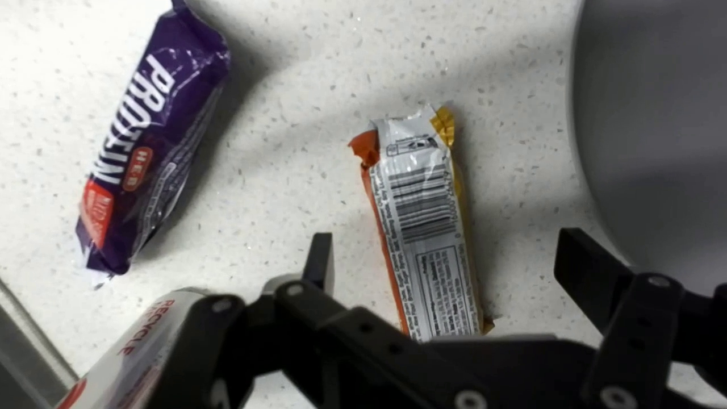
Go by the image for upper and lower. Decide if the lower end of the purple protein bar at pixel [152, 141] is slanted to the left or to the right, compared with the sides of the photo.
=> to the left
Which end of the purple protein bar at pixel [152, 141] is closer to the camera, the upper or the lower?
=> the upper end
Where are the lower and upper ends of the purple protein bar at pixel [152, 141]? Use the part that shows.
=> [98, 274] and [205, 12]
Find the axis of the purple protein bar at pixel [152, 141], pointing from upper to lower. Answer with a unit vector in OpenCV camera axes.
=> (-0.52, 0.77, 0.37)
